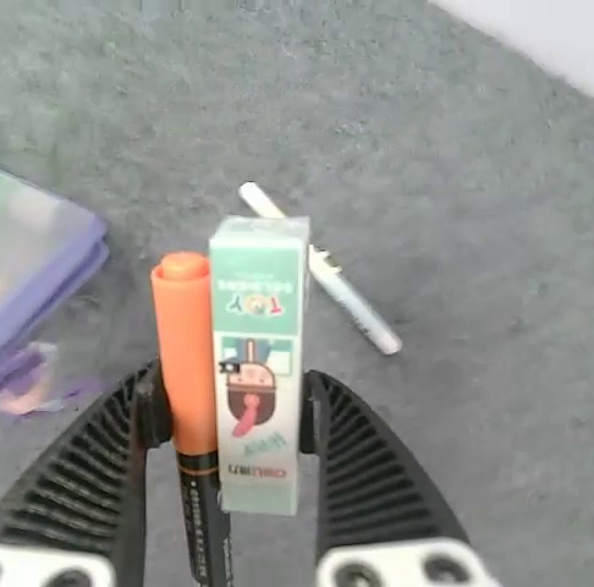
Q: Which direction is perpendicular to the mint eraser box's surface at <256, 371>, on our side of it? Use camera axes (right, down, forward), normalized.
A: [-0.10, 0.44, -0.89]
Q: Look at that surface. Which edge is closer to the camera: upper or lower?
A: the upper edge
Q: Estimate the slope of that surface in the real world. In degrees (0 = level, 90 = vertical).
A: 45°
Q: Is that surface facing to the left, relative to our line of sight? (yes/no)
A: yes
